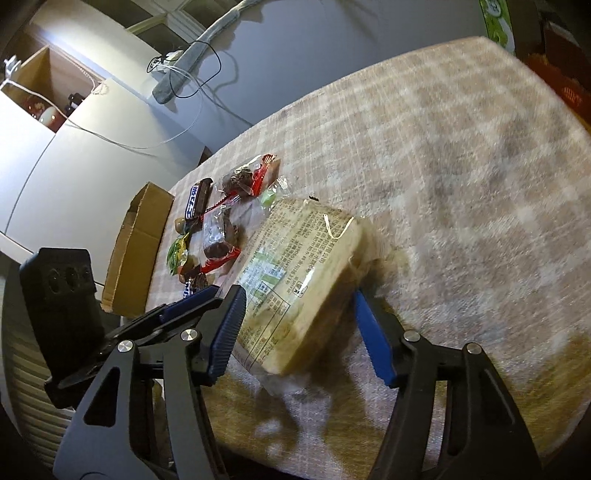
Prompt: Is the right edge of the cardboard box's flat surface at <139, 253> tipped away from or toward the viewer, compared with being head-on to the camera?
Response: Away.

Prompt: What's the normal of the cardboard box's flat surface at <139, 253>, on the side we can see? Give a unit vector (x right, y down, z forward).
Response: x=0.86, y=-0.15, z=-0.48

